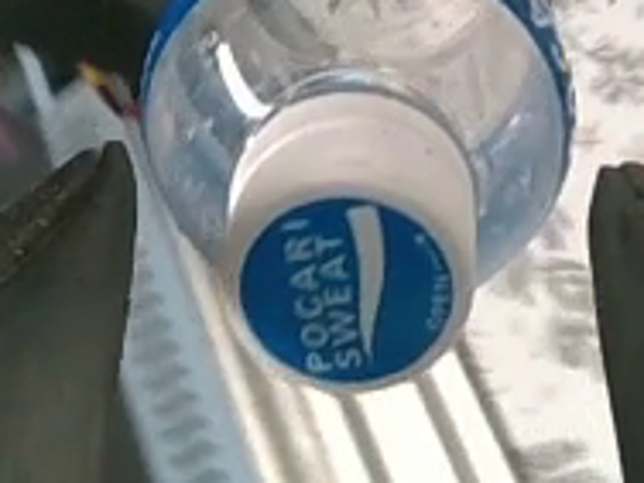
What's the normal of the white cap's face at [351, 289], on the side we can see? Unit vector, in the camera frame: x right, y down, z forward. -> [-0.06, 0.43, -0.90]
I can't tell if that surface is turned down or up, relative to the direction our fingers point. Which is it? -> Up
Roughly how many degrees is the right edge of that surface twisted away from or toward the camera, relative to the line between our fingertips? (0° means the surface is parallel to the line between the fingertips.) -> 1° toward the camera
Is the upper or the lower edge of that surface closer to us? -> The upper edge
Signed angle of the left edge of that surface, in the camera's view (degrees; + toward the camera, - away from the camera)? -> -3
